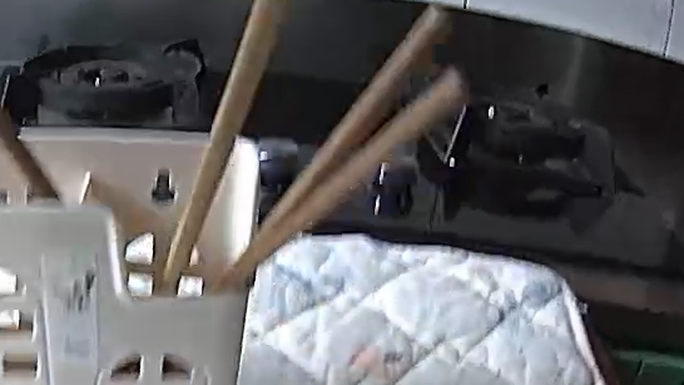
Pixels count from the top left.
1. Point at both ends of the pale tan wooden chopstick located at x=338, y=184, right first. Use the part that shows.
x=464, y=79 and x=211, y=290
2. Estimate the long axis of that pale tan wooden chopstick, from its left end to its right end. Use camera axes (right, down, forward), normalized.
(0.61, -0.50, -0.61)
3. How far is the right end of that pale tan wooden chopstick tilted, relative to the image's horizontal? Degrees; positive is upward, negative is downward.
40
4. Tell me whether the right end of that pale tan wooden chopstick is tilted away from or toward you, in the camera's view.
toward
